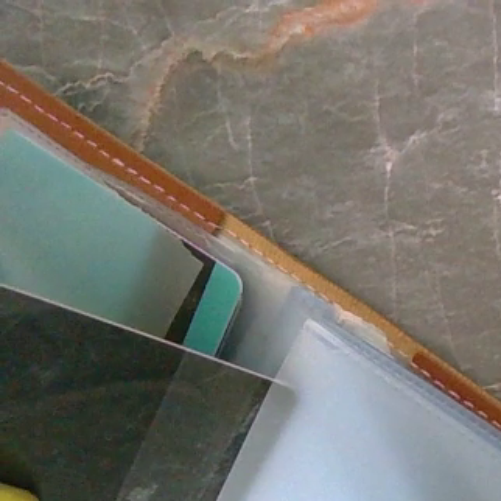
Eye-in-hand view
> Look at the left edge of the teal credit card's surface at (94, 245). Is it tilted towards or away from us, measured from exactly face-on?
Away from us
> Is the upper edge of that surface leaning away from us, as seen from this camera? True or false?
True
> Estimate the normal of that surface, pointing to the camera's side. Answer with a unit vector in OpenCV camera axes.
(-0.48, -0.12, -0.87)
